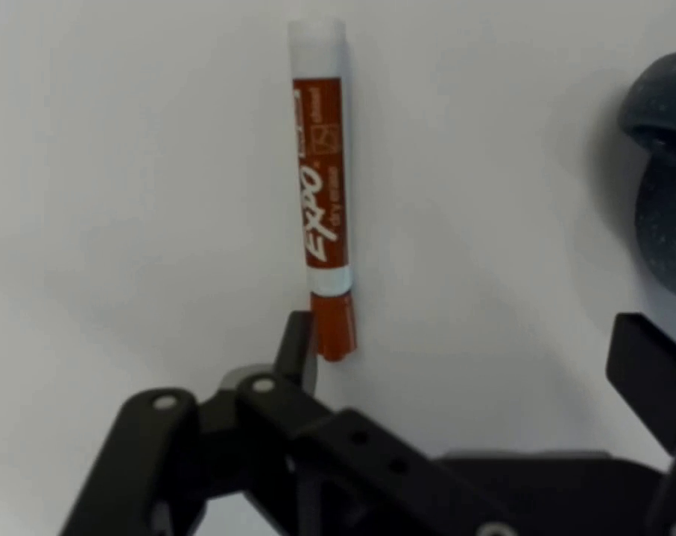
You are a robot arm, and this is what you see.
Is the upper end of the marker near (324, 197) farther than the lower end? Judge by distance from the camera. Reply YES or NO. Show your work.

Ends: upper (312, 20); lower (335, 361)
Axis, lower to upper (right, down, forward): x=-0.06, y=-0.93, z=-0.37
Result: NO

